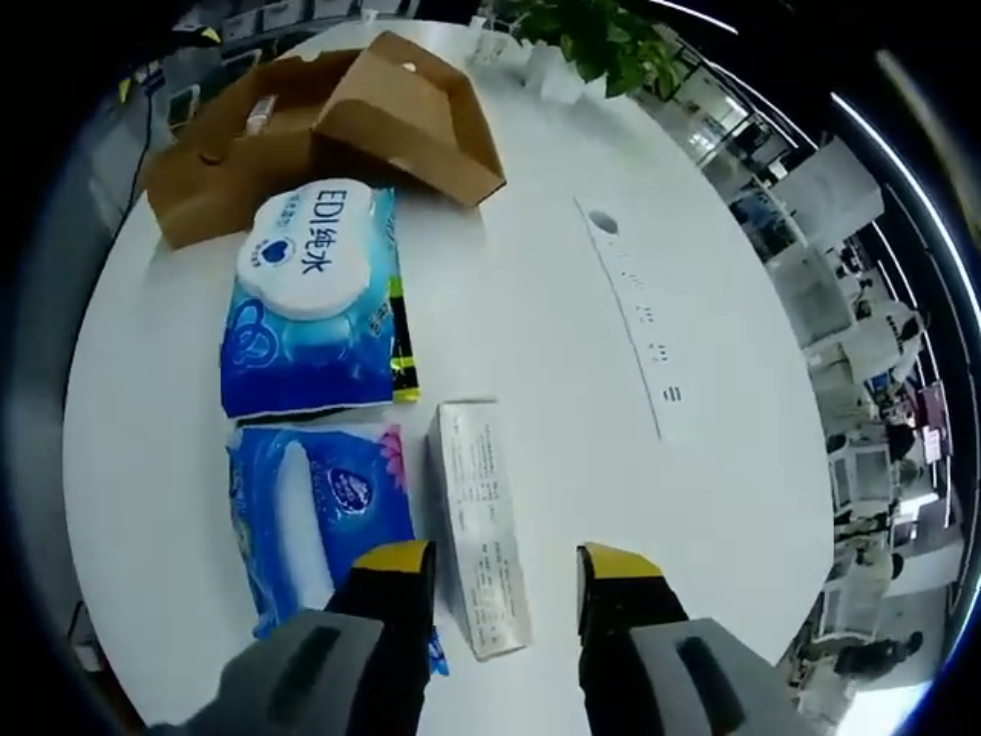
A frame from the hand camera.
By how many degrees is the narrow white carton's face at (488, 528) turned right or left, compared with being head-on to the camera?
20° right

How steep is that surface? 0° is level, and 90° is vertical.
2°

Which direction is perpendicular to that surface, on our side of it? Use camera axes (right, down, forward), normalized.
x=0.34, y=-0.36, z=-0.87

